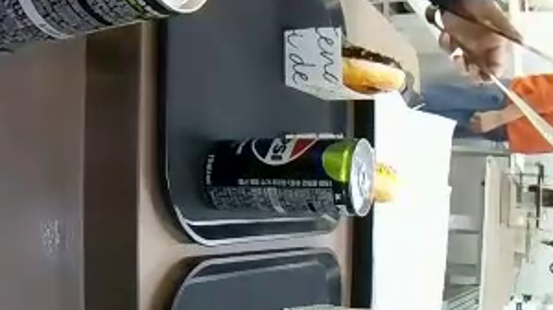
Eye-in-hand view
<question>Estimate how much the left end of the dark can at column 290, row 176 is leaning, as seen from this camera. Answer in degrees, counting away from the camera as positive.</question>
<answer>30</answer>
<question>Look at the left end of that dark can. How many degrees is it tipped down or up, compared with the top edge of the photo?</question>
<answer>0°.</answer>
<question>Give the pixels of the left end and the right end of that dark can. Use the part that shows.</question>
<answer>column 205, row 177 and column 375, row 177</answer>
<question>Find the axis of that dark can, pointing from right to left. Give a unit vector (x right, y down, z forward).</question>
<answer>(-0.86, 0.02, 0.51)</answer>
